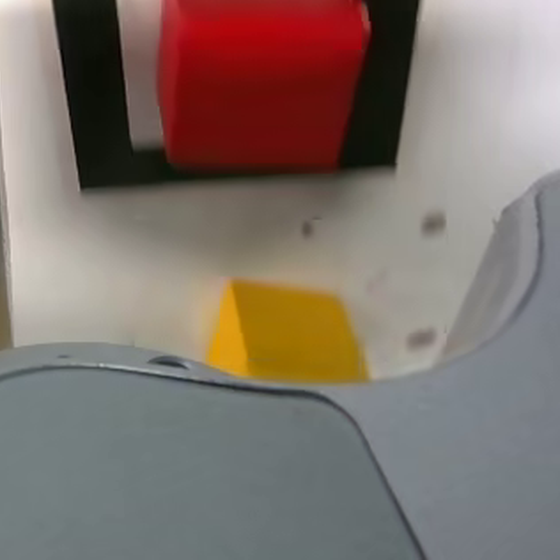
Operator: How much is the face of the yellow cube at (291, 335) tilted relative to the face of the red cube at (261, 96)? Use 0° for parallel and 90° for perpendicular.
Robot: 90 degrees
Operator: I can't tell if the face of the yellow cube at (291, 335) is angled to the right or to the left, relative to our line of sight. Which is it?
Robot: right
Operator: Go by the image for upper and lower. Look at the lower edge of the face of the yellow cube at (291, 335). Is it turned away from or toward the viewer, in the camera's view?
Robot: toward
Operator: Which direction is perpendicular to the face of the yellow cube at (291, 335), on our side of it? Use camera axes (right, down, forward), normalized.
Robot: [0.29, -0.67, -0.68]
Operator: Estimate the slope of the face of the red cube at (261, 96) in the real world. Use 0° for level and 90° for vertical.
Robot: 2 degrees
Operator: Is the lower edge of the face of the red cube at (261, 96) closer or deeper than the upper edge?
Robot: deeper
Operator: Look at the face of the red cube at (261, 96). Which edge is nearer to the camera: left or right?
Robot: left
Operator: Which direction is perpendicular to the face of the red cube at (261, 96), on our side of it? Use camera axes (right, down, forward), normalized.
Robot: [0.18, 0.73, -0.66]
